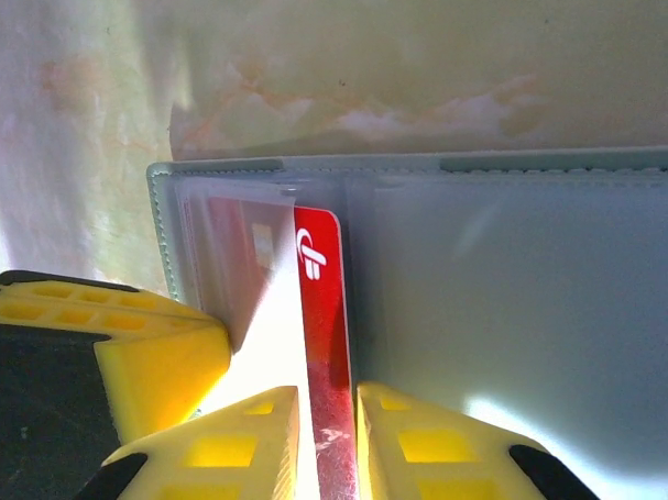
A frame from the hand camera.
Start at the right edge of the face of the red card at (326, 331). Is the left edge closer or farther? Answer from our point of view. farther
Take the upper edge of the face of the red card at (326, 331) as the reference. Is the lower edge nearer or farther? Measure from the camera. farther
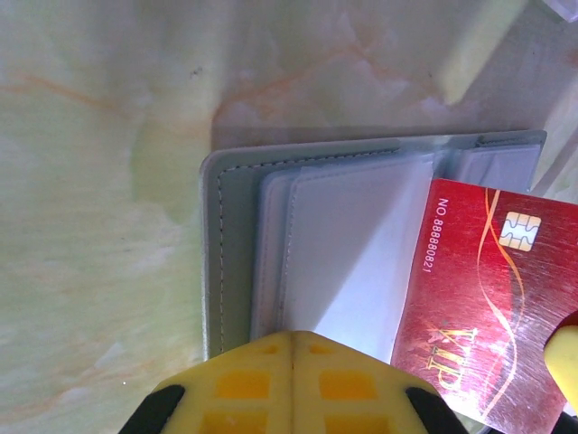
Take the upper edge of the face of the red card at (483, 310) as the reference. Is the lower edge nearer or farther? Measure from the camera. farther
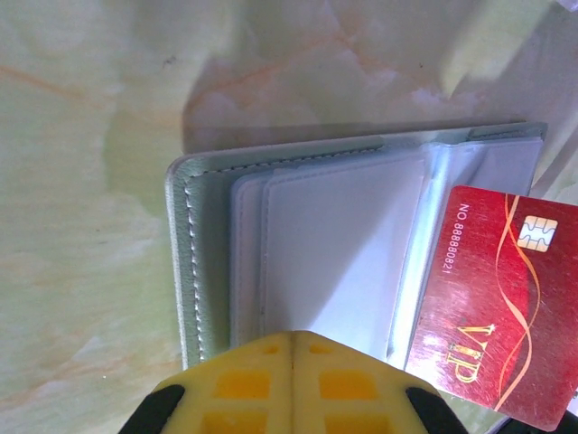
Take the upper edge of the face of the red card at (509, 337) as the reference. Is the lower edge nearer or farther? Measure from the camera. farther
